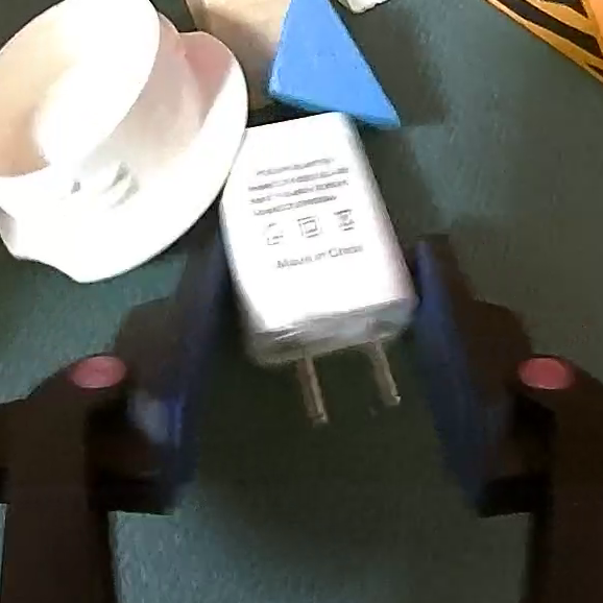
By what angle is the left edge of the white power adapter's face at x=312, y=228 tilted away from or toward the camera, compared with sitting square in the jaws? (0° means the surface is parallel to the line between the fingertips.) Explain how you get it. Normal (right, down, forward): [-0.07, -0.35, -0.93]
Line between the fingertips: [1.00, 0.01, -0.02]
Result: away by 3°
